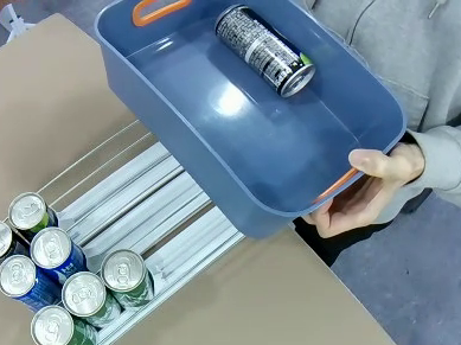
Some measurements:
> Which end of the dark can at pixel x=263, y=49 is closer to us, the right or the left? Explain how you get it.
Ends: left x=223, y=12; right x=302, y=88
Axis, right to left (right, down, forward): [-0.61, -0.75, 0.27]
Result: Right.
